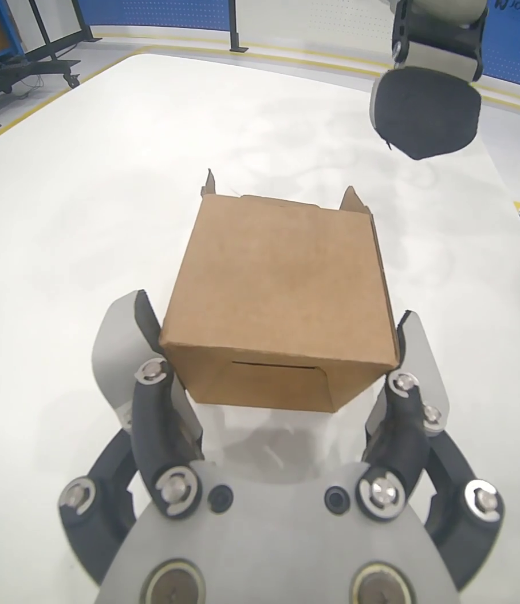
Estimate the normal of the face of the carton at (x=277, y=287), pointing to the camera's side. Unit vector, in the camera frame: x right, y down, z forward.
[0.02, -0.55, -0.83]
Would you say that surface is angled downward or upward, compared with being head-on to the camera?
upward
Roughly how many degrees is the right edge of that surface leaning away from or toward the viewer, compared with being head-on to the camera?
5° away from the viewer
